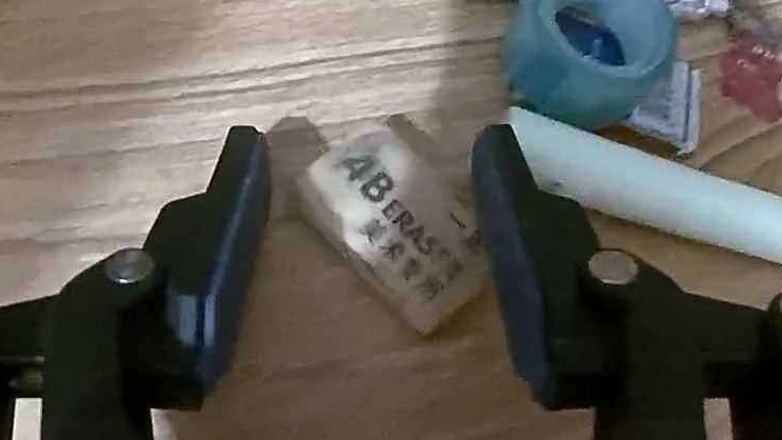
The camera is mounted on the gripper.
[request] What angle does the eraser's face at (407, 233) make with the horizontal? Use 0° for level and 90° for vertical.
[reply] 8°
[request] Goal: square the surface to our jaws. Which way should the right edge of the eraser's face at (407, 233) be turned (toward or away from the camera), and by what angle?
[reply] turn it 9° toward the camera
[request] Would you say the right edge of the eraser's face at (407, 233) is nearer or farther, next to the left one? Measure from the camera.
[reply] farther
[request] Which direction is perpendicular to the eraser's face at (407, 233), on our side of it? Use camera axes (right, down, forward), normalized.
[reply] [0.20, -0.17, -0.96]
